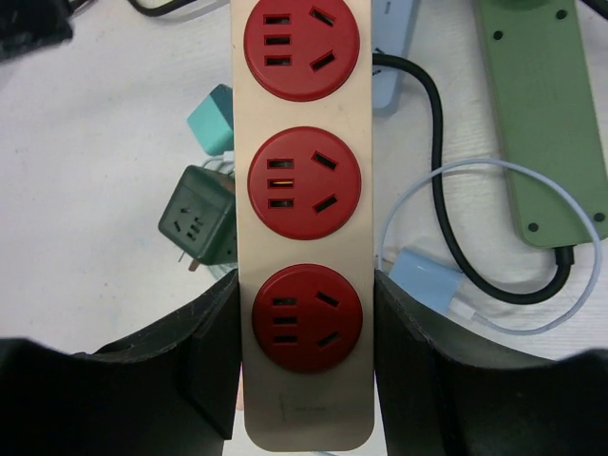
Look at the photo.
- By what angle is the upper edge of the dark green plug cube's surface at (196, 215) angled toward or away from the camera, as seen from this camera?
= Away by 4 degrees
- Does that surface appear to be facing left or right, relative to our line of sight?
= Left
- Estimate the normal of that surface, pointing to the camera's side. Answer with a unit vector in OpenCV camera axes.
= [-0.36, -0.02, -0.93]
